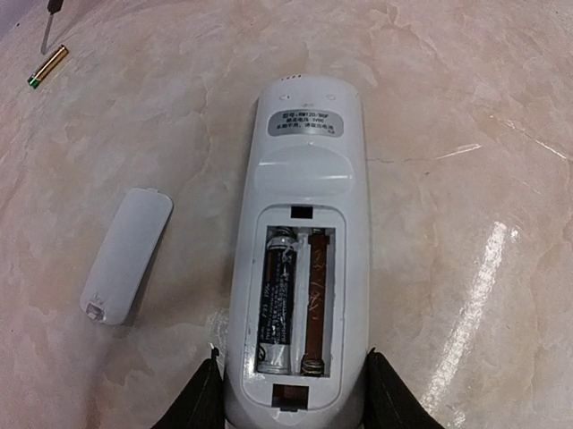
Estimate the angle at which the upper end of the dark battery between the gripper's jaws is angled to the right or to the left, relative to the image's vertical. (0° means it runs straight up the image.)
right by 4°

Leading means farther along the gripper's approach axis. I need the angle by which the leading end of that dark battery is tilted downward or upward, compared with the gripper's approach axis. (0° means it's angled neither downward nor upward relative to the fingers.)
up by 41°

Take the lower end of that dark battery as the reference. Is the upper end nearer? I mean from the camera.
no

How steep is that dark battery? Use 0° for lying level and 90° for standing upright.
4°

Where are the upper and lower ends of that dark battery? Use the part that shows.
(281, 227) and (271, 373)

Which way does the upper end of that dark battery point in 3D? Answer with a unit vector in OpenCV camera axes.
[0.06, -0.92, 0.40]

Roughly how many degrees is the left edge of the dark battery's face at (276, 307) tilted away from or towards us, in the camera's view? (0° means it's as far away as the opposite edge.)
away by 5°

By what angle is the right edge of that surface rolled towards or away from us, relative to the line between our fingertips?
towards by 2°

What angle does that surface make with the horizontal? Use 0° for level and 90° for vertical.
5°

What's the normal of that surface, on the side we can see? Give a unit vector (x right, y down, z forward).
[-0.06, -0.40, -0.92]

